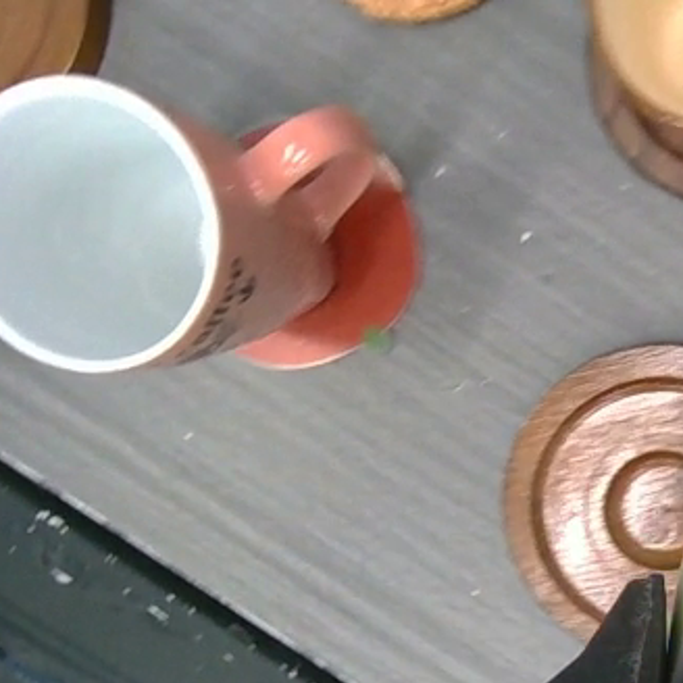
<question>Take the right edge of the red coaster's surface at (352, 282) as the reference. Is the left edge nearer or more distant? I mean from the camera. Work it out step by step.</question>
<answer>Normal (right, down, forward): (-0.41, 0.05, -0.91)
Result: More distant</answer>
